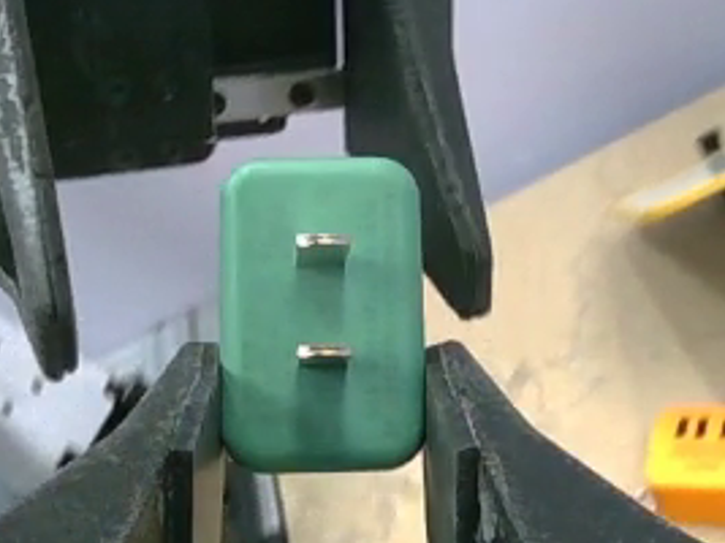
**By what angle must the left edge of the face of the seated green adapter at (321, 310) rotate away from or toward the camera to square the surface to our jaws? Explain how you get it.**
Normal (right, down, forward): [0.07, -0.20, -0.98]
Line between the fingertips: [1.00, -0.01, 0.02]
Result: turn it away from the camera by 3 deg

